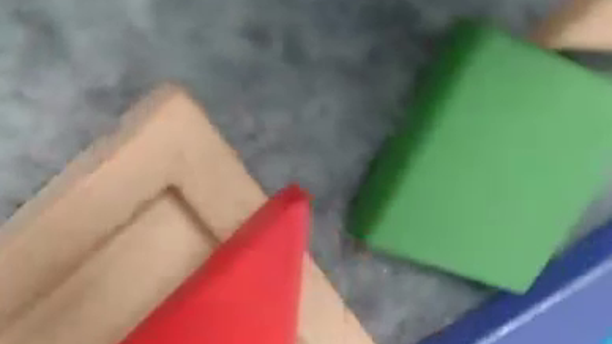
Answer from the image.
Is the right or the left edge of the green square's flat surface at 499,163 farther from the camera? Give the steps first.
Normal (right, down, forward): x=0.42, y=0.36, z=-0.83
Result: Right
